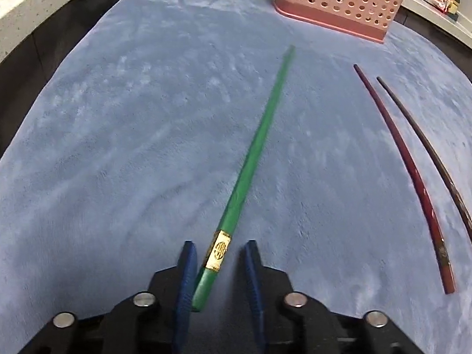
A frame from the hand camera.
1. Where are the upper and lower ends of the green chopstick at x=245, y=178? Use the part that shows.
x=292, y=45 and x=193, y=310
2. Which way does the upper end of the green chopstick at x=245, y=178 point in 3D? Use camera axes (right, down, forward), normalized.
(0.30, -0.76, 0.57)
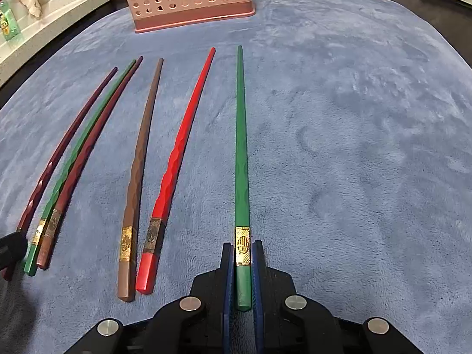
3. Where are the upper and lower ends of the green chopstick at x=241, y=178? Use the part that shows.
x=240, y=45 and x=243, y=311
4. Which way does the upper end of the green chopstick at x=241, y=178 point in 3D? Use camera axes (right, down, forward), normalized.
(0.00, -0.78, 0.63)
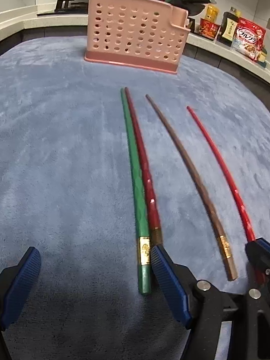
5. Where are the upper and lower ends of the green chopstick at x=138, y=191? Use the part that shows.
x=122, y=88 and x=145, y=294
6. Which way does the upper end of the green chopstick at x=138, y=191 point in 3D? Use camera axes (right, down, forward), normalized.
(-0.09, -0.81, 0.58)
